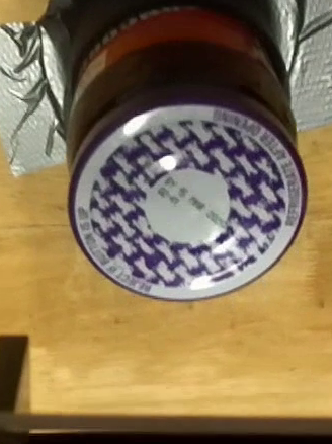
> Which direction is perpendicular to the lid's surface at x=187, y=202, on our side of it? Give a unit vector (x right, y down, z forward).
(0.04, 0.53, -0.85)
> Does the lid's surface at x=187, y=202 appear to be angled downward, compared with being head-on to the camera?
yep
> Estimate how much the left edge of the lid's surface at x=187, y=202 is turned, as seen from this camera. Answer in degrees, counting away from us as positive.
-4
